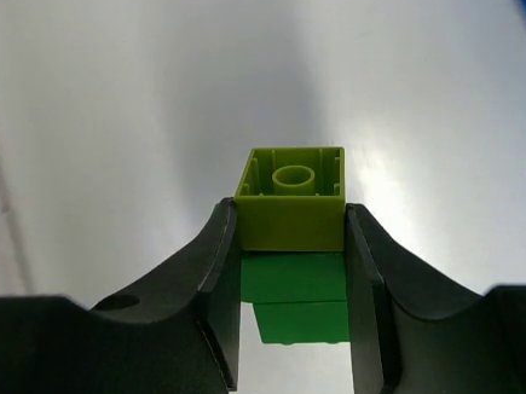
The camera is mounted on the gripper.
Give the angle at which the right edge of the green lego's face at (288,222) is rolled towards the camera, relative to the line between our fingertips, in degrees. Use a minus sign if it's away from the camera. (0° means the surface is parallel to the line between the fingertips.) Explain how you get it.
Normal (right, down, forward): x=-0.11, y=0.37, z=-0.92
Line between the fingertips: x=1.00, y=0.00, z=-0.08
Result: 2
